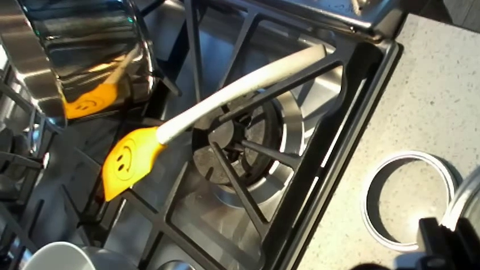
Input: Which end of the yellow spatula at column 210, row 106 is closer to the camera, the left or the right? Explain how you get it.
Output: Ends: left column 87, row 179; right column 320, row 41
Axis, right to left (right, down, forward): [-0.74, 0.43, 0.52]
Result: right
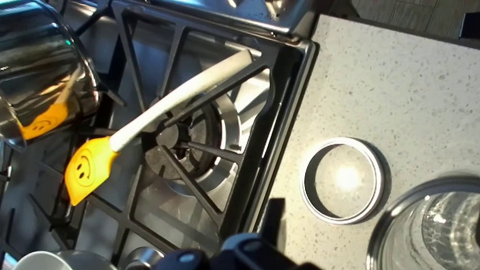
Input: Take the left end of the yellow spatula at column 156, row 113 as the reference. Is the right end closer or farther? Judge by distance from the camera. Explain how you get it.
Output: Ends: right column 247, row 48; left column 52, row 187
Axis, left to right (right, down, forward): [0.77, -0.49, -0.42]
Result: closer
